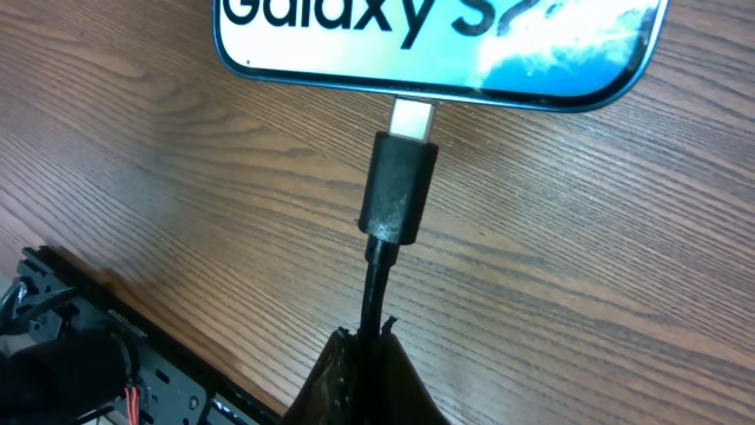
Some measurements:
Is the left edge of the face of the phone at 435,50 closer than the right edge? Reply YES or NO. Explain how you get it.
Normal (right, down, forward): x=-0.34, y=0.26, z=-0.91
Result: NO
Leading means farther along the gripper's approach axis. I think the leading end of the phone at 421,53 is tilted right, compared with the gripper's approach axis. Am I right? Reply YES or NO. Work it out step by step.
Ends: left 215,45; right 649,65
Axis, right to left (right, down, forward): x=-0.94, y=-0.17, z=0.30
Fingers: x=0.00, y=-0.42, z=0.91
Result: NO
